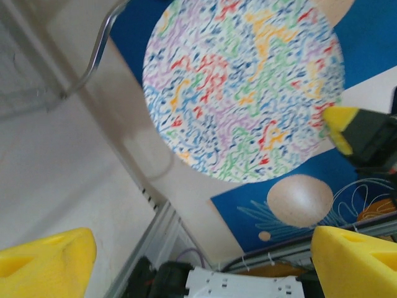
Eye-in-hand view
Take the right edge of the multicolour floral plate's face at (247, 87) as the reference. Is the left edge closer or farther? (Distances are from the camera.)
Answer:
closer
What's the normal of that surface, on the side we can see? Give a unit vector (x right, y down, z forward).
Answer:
[0.16, 0.11, -0.98]
